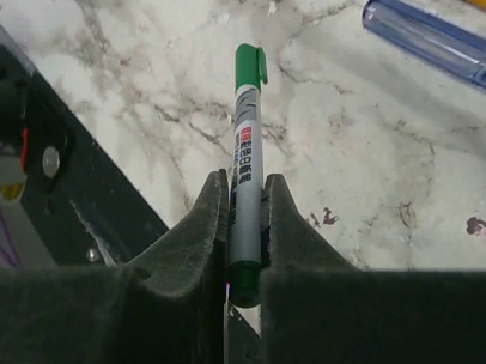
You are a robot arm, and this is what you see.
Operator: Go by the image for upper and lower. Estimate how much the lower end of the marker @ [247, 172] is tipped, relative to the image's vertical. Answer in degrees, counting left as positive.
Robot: 0
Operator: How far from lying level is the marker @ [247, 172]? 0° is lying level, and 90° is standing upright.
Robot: 38°.
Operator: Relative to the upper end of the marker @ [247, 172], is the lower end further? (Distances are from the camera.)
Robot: No.
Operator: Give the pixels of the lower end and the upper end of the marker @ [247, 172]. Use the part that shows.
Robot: [246, 307] and [247, 44]
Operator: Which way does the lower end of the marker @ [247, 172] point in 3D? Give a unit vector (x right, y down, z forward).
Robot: [-0.01, 0.65, -0.76]
